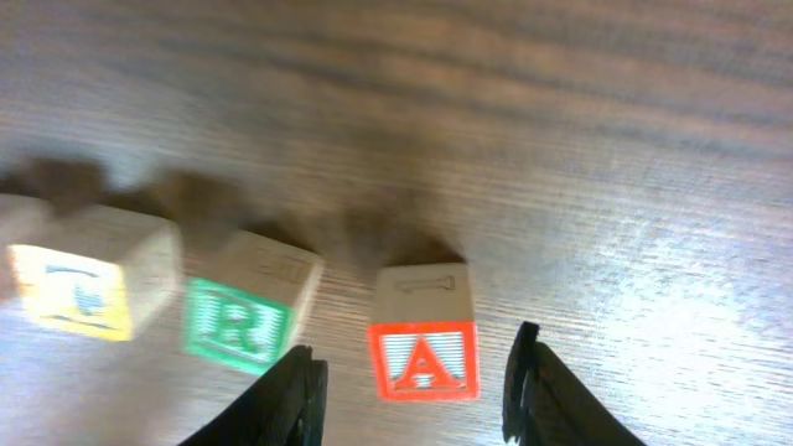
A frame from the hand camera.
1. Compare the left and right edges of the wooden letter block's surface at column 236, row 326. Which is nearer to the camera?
The right edge.
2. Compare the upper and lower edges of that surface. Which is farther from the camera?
The lower edge.
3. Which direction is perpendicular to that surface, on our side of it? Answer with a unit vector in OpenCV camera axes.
[-0.09, 0.41, -0.91]
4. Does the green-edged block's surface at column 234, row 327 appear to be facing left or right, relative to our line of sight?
Left.
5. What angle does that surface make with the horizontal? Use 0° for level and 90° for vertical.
1 degree.
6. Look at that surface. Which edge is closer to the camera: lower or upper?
The upper edge.
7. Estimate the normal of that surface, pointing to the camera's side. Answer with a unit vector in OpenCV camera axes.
[-0.10, 0.41, -0.91]
